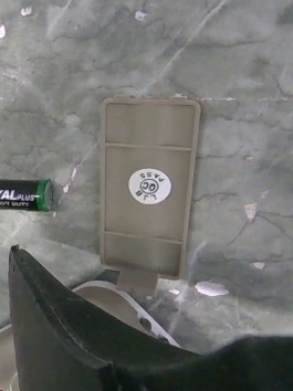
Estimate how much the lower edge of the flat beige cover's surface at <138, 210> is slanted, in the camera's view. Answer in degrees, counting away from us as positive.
31

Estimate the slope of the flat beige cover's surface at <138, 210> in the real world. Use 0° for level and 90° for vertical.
1°

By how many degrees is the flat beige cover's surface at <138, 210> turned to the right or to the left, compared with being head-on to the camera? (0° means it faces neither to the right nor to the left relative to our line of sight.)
10° to the left

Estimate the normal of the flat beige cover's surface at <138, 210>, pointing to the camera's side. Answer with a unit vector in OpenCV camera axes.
x=-0.13, y=0.48, z=-0.87

